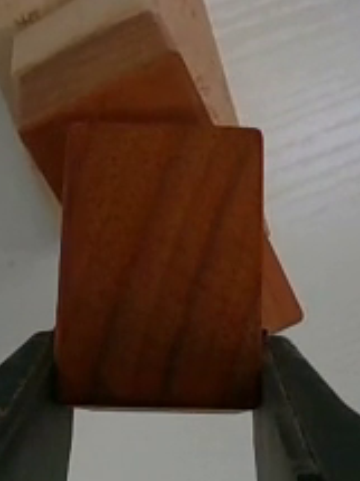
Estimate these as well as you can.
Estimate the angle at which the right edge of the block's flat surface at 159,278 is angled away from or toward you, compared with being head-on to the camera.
toward by 4°
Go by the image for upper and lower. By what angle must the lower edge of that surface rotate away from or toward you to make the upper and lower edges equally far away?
turn it away from me by 7°
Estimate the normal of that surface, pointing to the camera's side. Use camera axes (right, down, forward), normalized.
(-0.05, -0.17, -0.99)
